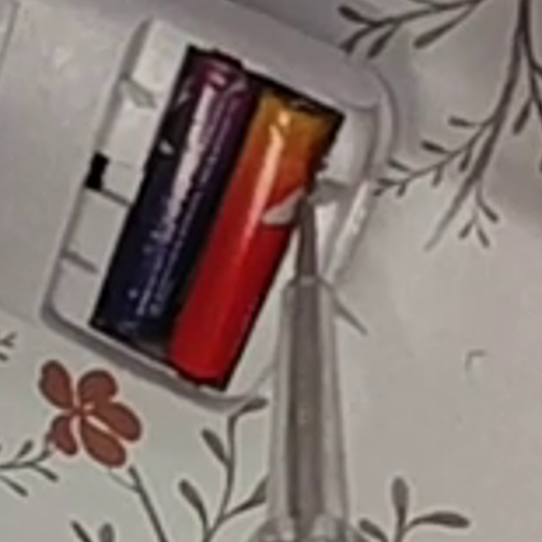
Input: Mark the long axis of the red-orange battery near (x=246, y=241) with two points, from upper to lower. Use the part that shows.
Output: (x=301, y=100) and (x=192, y=381)
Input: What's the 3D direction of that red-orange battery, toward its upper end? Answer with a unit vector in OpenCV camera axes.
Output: [0.34, -0.85, -0.41]
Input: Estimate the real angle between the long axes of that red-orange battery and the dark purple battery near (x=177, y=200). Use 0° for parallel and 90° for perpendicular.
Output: 1 degree
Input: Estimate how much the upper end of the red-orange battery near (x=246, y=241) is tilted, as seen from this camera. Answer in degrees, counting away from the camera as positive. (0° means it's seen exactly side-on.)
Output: -24
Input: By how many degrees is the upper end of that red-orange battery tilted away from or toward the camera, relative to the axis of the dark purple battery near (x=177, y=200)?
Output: 1 degree toward
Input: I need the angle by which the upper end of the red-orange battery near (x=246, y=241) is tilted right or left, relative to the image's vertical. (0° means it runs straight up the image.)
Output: 21 degrees right
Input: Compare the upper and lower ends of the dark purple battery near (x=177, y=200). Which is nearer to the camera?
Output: upper
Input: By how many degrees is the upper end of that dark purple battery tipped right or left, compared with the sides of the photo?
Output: 20 degrees right
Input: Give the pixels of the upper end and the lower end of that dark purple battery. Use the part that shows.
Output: (x=230, y=58) and (x=125, y=342)
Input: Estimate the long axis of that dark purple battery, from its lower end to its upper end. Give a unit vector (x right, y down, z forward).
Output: [0.35, -0.85, -0.40]
